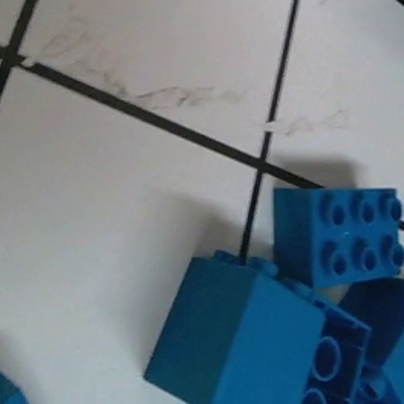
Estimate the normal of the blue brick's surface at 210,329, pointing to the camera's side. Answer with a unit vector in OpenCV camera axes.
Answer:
[-0.69, -0.43, -0.59]
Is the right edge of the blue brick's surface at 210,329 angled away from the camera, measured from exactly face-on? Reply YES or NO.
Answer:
NO
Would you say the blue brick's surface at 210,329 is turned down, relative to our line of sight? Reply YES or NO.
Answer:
NO
